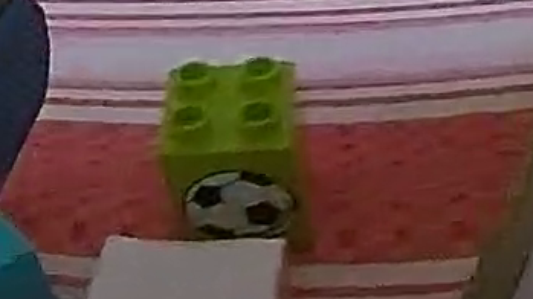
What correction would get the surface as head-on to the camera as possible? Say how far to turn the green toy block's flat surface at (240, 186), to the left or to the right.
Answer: Turn it right by 4 deg.
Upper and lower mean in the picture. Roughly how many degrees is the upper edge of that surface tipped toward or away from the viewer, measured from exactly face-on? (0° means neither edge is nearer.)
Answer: Toward by 45 deg.
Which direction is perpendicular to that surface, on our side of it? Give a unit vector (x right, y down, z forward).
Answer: (-0.02, 0.67, -0.74)
